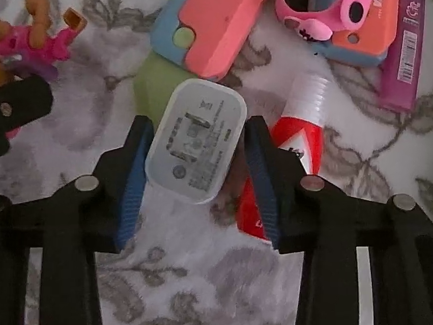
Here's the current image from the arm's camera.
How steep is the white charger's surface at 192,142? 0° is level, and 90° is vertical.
2°
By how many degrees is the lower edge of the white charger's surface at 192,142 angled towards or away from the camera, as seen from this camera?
0°
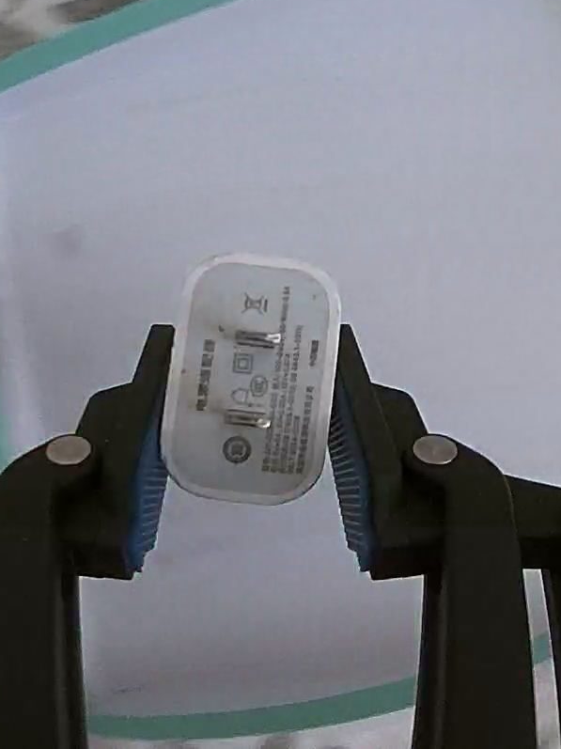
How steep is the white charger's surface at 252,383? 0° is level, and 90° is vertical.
12°
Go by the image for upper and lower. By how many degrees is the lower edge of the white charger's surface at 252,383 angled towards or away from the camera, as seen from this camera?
Away from the camera by 4°
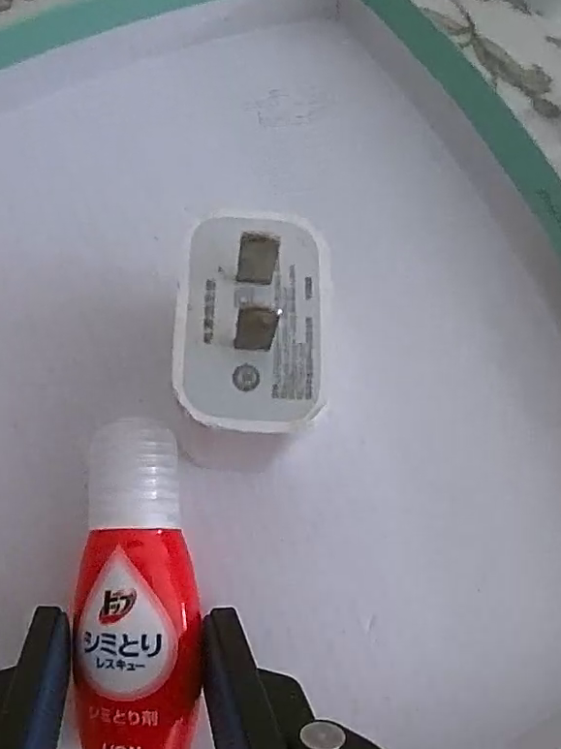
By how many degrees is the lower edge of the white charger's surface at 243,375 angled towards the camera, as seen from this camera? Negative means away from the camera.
16
